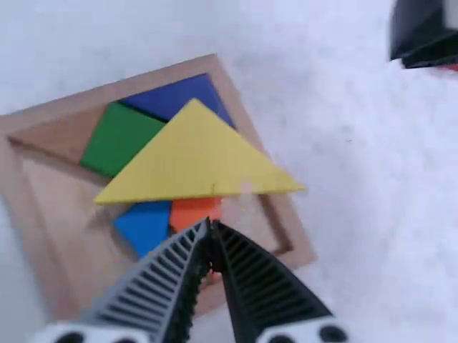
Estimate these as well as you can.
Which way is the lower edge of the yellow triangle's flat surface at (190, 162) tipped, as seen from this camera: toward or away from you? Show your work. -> Normal (right, down, forward): (0.20, -0.17, -0.96)
Result: Toward
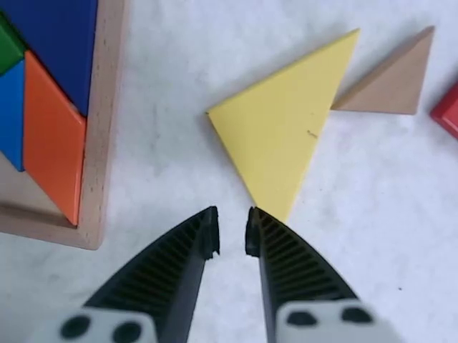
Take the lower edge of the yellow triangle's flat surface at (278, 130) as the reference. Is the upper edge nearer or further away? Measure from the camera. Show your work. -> Normal (right, down, forward): (-0.01, 0.30, -0.96)
Result: Nearer
